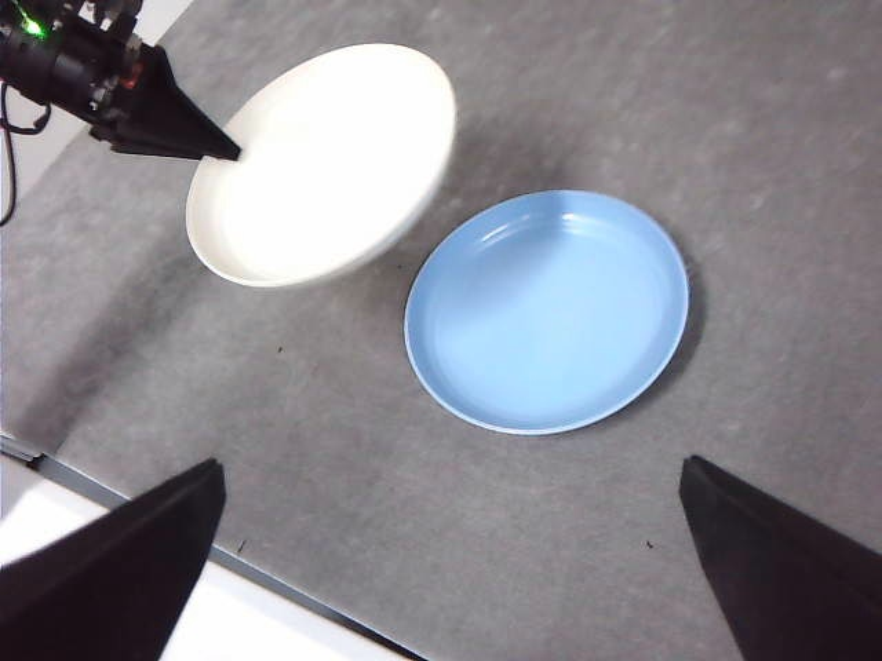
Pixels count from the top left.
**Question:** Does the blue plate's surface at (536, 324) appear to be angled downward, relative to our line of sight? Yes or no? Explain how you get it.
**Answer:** Normal (right, down, forward): [-0.29, -0.48, -0.83]
Result: no

